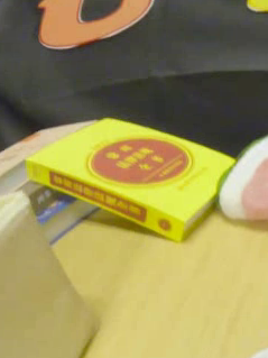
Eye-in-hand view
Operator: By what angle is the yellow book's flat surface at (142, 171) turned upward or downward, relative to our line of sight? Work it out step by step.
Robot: Normal (right, down, forward): [0.05, -0.80, -0.60]
Result: 55 degrees upward
